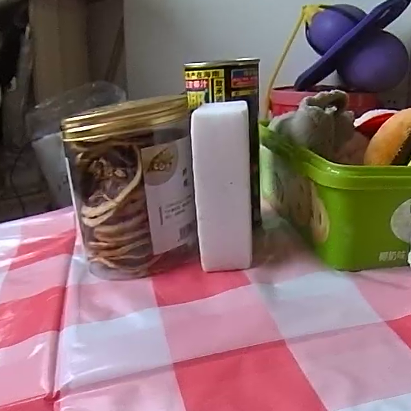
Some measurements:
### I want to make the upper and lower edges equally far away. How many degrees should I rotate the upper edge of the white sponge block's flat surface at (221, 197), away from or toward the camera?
turn it 17 degrees away from the camera

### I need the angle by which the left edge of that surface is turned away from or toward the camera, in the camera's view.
2 degrees away

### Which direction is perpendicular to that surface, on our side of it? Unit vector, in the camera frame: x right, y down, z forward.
[-0.07, 0.30, -0.95]

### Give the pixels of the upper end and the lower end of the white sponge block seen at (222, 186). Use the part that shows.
(217, 101) and (228, 271)

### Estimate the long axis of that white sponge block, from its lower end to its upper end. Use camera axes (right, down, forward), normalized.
[-0.10, -0.95, -0.30]

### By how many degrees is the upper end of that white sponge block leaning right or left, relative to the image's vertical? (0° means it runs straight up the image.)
3 degrees left

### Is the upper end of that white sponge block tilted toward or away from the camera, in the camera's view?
toward

